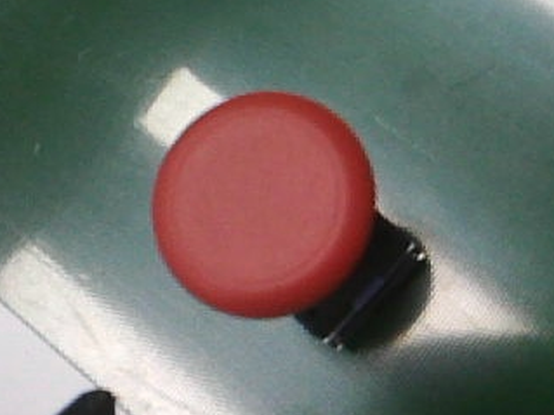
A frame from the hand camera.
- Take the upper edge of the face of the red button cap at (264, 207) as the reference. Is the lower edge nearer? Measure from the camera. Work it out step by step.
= Normal (right, down, forward): [-0.23, -0.16, -0.96]
Result: Yes
